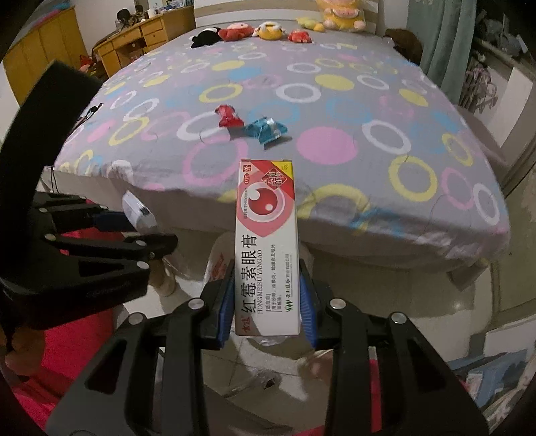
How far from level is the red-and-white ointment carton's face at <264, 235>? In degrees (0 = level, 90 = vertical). 12°
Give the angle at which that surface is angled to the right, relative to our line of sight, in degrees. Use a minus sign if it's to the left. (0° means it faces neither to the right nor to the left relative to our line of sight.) 1
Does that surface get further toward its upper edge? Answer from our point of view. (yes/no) yes
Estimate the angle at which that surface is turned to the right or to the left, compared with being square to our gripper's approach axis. 2° to the right
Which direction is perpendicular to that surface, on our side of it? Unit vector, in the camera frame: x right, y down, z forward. x=0.03, y=-0.32, z=-0.95
